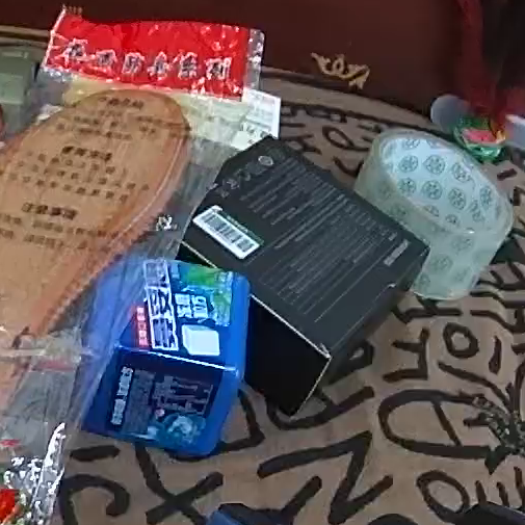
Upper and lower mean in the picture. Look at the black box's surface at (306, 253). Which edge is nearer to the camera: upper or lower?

Lower

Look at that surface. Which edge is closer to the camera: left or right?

Left

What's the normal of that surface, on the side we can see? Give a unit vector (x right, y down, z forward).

(0.28, -0.69, -0.67)

